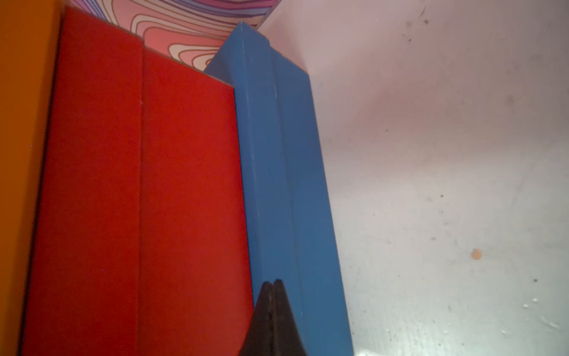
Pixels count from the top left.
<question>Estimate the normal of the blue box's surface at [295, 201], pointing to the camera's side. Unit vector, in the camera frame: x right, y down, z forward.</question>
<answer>[0.74, -0.23, -0.63]</answer>
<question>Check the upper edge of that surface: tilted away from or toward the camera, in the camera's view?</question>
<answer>away</answer>
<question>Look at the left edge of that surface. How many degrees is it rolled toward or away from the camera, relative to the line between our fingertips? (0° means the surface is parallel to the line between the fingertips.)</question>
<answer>toward by 46°</answer>
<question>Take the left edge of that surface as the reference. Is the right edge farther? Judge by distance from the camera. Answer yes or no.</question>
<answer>yes</answer>
